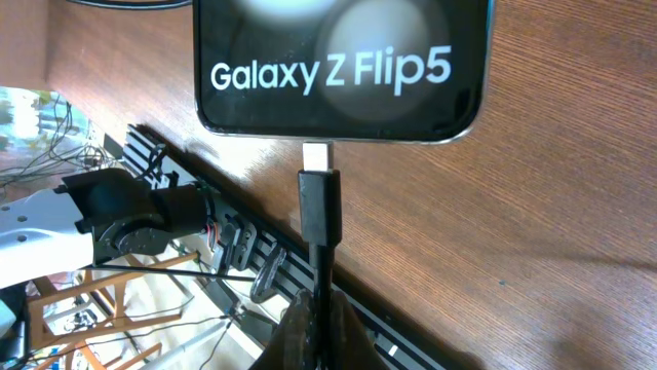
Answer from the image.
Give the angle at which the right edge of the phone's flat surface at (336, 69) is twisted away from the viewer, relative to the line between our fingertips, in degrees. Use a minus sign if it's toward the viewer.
-24

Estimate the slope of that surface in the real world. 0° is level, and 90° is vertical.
8 degrees

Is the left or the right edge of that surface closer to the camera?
right

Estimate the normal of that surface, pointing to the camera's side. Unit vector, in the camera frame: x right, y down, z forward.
[-0.40, 0.14, -0.91]

